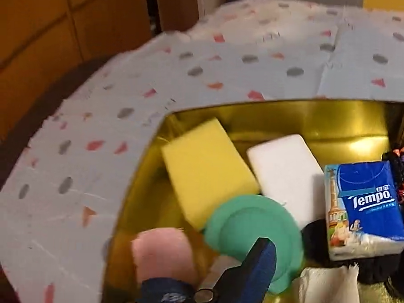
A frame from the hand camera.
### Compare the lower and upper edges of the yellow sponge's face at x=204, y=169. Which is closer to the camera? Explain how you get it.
Normal (right, down, forward): (-0.32, -0.64, -0.70)
Result: Lower

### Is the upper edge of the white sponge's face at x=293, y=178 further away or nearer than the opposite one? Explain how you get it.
Normal (right, down, forward): (-0.24, -0.68, -0.70)
Result: Further away

